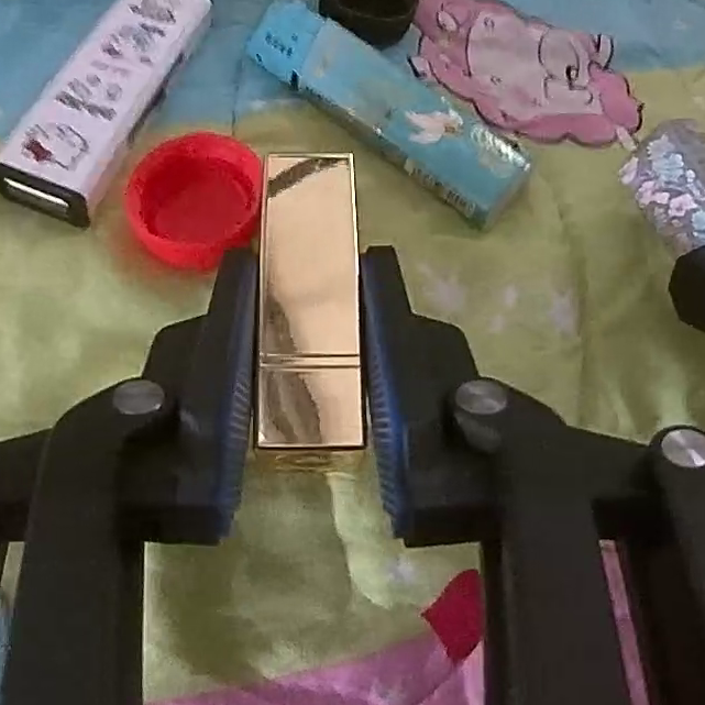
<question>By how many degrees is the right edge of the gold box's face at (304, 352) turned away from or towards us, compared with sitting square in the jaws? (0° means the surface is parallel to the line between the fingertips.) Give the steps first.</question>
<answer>Normal (right, down, forward): x=0.00, y=-0.28, z=-0.96
Line between the fingertips: x=1.00, y=-0.01, z=0.07
Result: Towards us by 4 degrees</answer>
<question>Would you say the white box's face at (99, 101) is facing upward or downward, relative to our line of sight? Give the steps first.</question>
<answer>Normal (right, down, forward): x=0.21, y=-0.40, z=-0.89
Result: Upward</answer>
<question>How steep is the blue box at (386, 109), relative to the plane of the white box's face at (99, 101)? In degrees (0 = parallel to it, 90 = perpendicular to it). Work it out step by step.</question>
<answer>Ends: right (510, 202); left (262, 16)
Axis, left to right (right, down, forward): x=0.72, y=0.67, z=-0.16
Other normal: x=0.21, y=-0.40, z=-0.89
Result: 1 degree</answer>
